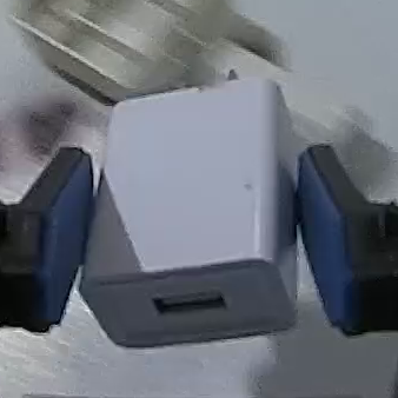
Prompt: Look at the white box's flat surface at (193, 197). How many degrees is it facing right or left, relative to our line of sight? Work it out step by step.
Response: Normal (right, down, forward): (-0.24, -0.57, -0.79)
Result: 17 degrees left.

